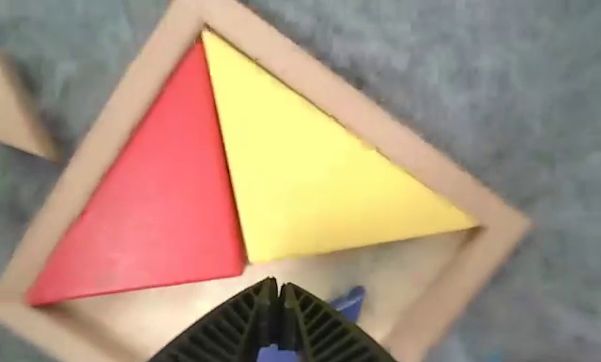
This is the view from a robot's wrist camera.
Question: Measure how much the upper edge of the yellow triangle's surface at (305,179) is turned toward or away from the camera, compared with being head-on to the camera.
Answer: 5° toward the camera

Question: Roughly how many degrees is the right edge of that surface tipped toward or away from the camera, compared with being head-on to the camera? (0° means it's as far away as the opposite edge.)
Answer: 0°

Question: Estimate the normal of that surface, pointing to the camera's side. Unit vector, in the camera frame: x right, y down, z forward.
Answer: [-0.01, 0.09, -1.00]

